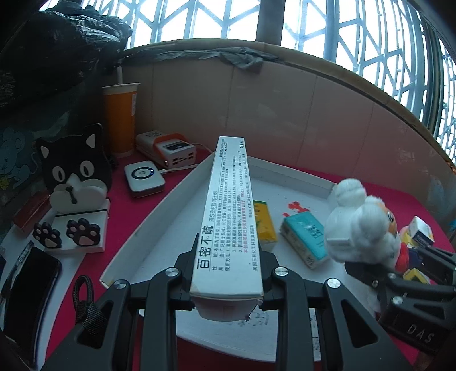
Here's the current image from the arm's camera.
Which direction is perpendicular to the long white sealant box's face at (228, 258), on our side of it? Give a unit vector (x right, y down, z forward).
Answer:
(0.04, -0.76, -0.64)
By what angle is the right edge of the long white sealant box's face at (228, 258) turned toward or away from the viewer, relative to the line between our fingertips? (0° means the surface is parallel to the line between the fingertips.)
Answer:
Away by 1°
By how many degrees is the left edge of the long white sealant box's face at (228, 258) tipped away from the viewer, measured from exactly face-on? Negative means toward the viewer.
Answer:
-3
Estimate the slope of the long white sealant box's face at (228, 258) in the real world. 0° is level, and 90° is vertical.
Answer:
9°
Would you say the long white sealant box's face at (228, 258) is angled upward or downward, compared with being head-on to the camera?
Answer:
Up
